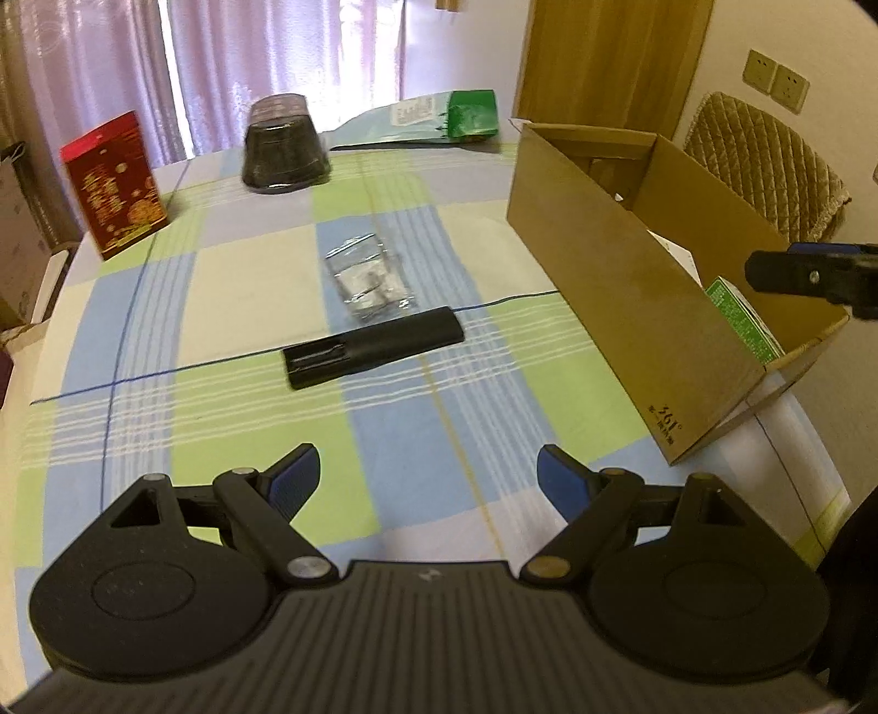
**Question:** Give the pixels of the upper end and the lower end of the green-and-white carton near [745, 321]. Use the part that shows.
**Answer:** [714, 280] and [775, 364]

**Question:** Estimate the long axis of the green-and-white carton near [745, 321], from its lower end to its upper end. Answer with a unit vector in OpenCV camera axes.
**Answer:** (-0.25, -0.78, 0.57)

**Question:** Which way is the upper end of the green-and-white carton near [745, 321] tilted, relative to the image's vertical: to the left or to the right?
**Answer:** to the left

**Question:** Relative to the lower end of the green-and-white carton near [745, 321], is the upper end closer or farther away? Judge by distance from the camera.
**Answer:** farther away

